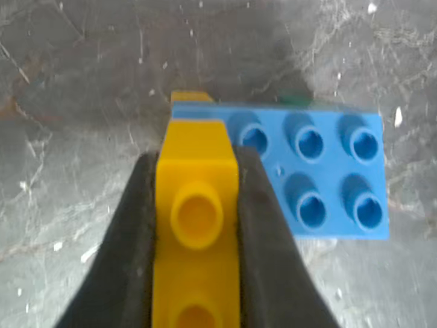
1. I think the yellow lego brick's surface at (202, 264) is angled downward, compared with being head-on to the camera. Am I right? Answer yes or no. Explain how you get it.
Normal (right, down, forward): [0.12, 0.20, -0.97]
Result: Yes
